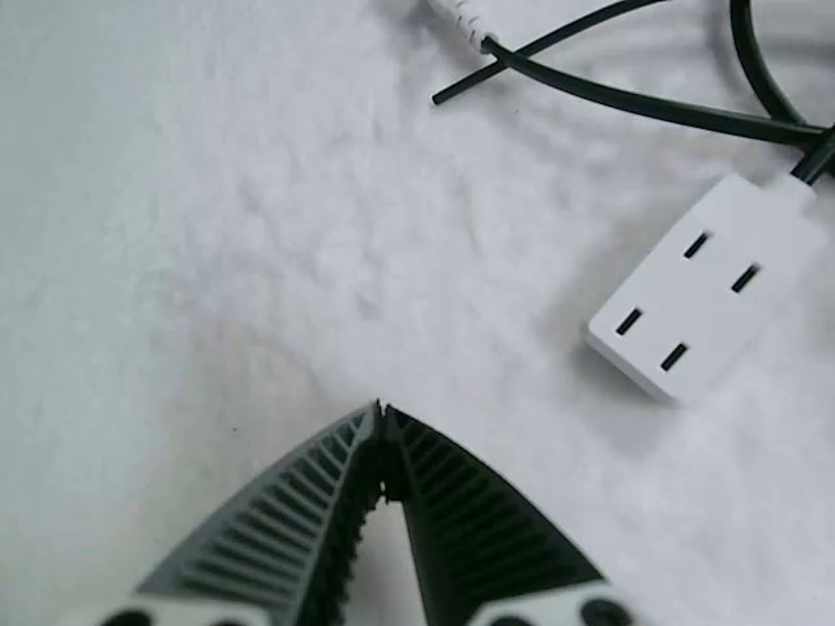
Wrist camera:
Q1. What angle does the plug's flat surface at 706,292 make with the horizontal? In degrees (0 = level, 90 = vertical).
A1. 3°

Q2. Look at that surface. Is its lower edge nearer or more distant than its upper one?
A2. nearer

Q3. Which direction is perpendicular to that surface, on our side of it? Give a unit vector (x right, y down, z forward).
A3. [-0.25, -0.13, -0.96]

